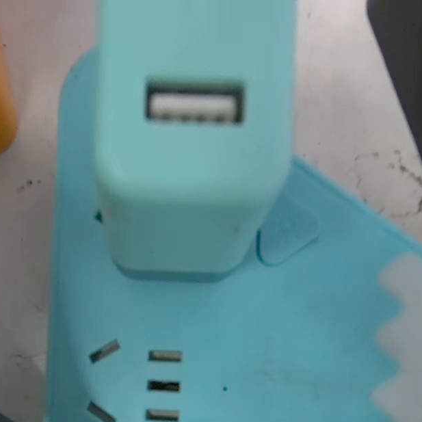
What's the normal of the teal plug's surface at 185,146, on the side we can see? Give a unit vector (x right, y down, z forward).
[0.12, -0.29, -0.95]
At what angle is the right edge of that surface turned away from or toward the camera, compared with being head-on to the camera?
4 degrees away.
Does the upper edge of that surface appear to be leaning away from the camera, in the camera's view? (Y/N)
Y
